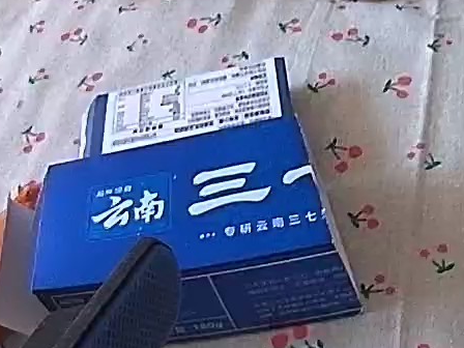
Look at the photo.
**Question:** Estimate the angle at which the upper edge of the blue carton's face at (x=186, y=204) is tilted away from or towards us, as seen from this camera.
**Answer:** Away from us by 34°.

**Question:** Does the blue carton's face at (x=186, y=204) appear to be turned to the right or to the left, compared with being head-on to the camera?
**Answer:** To the left.

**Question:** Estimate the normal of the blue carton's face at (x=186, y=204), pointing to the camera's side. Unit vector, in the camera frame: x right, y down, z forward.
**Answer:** (-0.25, -0.57, -0.78)

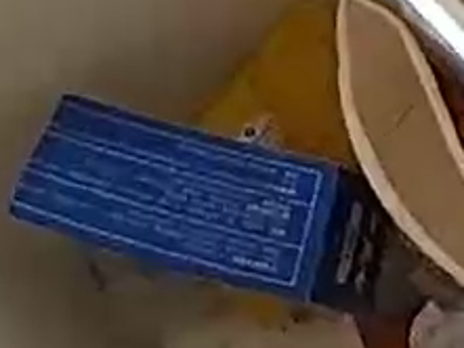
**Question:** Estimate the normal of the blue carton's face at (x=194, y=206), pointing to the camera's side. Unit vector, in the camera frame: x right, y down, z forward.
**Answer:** (-0.22, -0.20, -0.95)

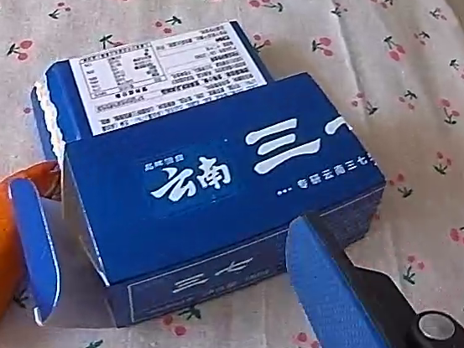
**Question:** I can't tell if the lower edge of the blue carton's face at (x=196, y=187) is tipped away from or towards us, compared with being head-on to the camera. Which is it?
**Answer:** Towards us.

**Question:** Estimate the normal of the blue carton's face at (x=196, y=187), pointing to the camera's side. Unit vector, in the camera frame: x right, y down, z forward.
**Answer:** (0.16, -0.49, -0.86)

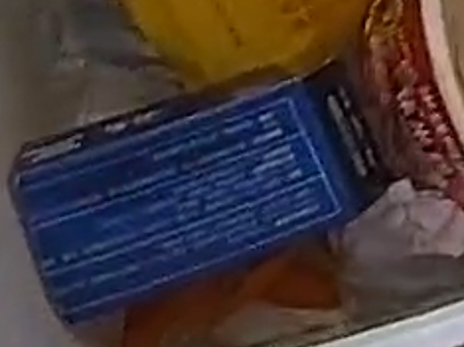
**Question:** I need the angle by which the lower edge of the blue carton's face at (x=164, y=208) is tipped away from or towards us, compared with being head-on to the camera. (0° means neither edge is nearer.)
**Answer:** Away from us by 5°.

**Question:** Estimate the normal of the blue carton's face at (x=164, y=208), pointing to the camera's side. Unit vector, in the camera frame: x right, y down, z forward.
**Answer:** (0.04, 0.06, -1.00)

